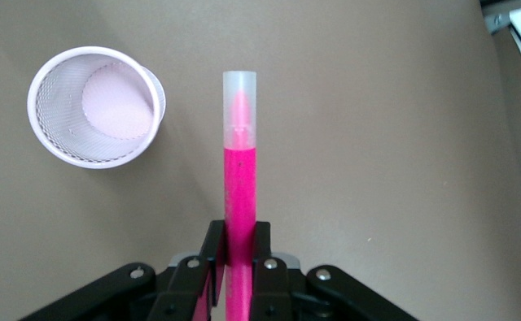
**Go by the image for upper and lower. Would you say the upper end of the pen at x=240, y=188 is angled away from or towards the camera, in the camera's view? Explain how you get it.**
Ends: upper x=239, y=71; lower x=242, y=320
Axis, lower to upper (right, down, forward): [-0.01, -0.98, -0.18]
Result: towards

